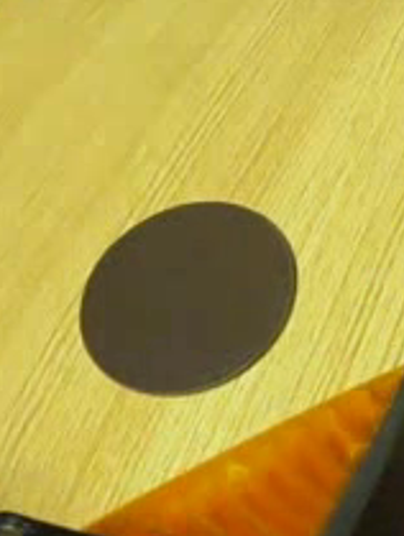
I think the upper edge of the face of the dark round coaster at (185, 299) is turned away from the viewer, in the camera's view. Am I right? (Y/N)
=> Y
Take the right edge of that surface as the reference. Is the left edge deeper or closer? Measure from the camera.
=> deeper
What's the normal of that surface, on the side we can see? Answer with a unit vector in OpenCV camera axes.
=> x=-0.44, y=-0.49, z=-0.75
